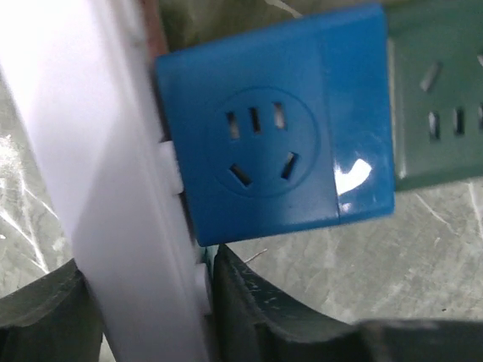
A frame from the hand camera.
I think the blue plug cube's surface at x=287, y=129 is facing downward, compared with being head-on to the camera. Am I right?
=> yes
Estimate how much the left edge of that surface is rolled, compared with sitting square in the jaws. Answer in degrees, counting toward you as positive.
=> -4
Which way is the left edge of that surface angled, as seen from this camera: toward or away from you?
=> toward
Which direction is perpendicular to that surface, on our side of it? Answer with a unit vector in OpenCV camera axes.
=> (0.08, 0.27, -0.96)
